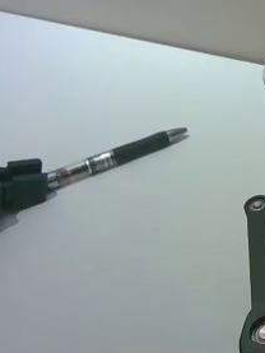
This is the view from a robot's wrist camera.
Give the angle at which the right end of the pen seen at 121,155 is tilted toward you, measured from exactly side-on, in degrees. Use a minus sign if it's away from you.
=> -14
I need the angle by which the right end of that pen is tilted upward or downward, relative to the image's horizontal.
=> 21 deg up
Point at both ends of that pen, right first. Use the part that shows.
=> 187,130 and 46,183
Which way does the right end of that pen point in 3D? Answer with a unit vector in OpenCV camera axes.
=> x=0.90, y=-0.36, z=0.25
